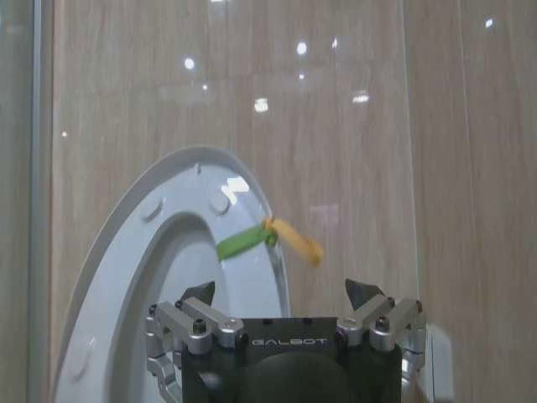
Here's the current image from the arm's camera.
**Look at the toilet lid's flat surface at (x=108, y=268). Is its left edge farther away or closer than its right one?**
farther away

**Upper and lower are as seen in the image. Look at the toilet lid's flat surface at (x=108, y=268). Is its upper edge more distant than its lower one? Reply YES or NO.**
YES

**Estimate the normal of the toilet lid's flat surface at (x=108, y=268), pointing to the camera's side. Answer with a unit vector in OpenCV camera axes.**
x=-0.18, y=-0.43, z=-0.88

